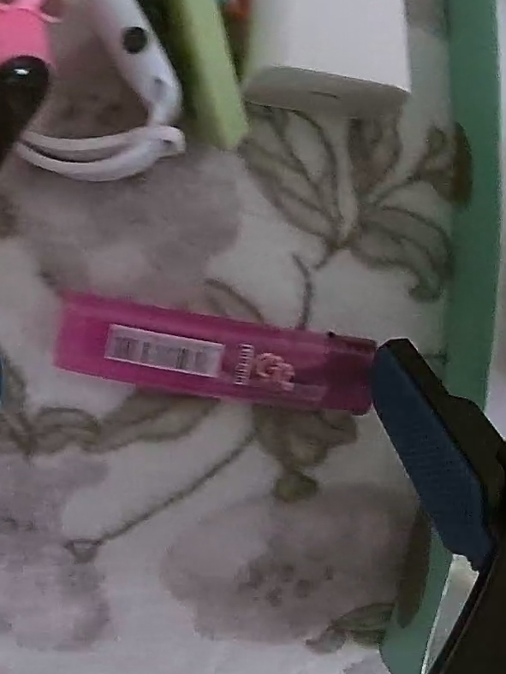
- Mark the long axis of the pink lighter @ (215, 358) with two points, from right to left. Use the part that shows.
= (374, 381) and (57, 325)
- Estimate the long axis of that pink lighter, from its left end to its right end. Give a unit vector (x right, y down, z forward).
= (0.96, 0.17, 0.21)
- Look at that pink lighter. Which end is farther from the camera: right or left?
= Right
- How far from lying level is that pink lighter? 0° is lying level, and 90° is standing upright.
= 1 degree
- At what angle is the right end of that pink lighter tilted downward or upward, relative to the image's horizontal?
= Down by 10 degrees
